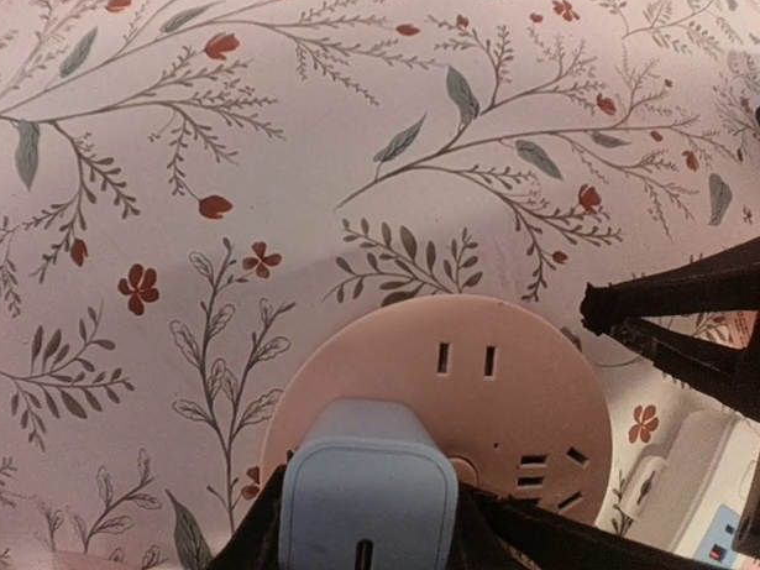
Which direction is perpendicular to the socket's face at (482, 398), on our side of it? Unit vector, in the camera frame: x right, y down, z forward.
(0.07, -0.14, -0.99)
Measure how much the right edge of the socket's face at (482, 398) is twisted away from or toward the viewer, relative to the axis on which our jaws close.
2 degrees away from the viewer
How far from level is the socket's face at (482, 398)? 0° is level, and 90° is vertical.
3 degrees
